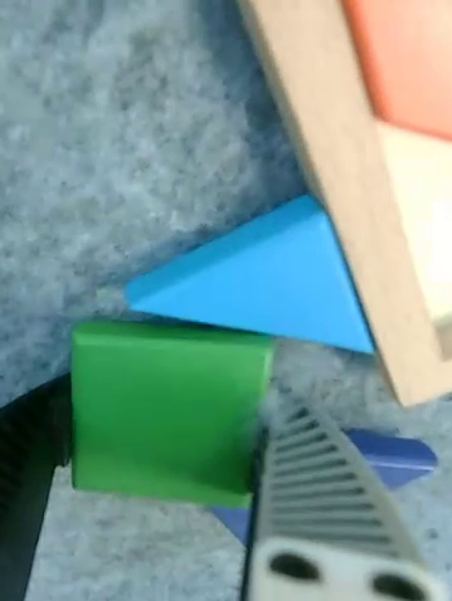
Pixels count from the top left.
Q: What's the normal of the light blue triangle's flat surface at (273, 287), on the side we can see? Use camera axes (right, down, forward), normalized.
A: (0.21, 0.57, -0.80)
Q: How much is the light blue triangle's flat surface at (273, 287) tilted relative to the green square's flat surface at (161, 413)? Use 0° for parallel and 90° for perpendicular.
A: 8°
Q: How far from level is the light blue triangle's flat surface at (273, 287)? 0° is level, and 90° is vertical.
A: 2°
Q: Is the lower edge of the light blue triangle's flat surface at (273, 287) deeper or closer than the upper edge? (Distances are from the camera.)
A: deeper
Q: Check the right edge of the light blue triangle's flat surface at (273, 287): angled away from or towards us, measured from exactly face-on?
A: away
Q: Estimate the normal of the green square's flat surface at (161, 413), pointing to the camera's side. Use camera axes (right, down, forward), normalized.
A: (0.10, 0.50, -0.86)
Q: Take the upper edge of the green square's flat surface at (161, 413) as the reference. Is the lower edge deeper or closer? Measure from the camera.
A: deeper
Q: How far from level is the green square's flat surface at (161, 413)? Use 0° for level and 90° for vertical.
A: 10°
